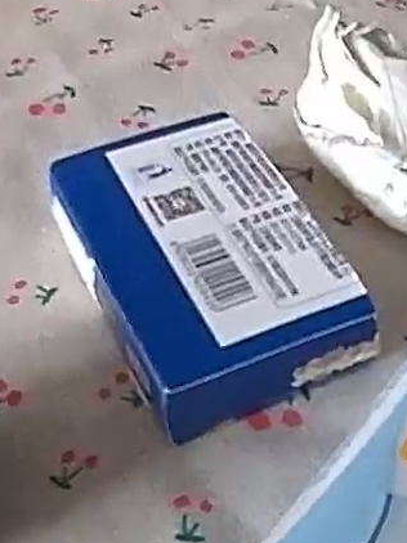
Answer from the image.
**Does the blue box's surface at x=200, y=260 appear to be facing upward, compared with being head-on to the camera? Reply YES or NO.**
YES

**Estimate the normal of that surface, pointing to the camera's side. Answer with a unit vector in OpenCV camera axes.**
(-0.02, -0.67, -0.74)

